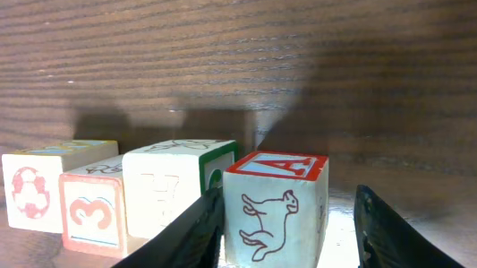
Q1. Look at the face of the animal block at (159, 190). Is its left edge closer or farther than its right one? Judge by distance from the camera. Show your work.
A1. Normal (right, down, forward): (-0.38, 0.15, -0.91)
Result: farther

